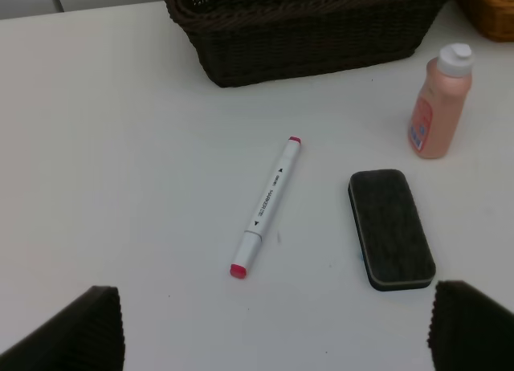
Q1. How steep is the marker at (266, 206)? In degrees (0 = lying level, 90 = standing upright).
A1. 0 degrees

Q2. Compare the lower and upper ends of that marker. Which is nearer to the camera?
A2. the lower end

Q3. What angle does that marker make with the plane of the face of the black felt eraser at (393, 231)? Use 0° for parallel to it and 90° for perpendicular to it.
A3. 0 degrees

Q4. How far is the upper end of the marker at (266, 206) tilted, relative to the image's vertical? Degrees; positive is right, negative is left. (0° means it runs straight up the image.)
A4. 24

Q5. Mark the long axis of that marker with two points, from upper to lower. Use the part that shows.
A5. (297, 137) and (235, 277)

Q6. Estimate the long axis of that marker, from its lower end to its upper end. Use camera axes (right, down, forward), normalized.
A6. (0.36, -0.76, 0.54)

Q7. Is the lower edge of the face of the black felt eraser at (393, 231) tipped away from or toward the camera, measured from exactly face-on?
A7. toward the camera

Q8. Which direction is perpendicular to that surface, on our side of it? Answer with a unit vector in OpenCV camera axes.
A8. (-0.03, -0.59, -0.81)

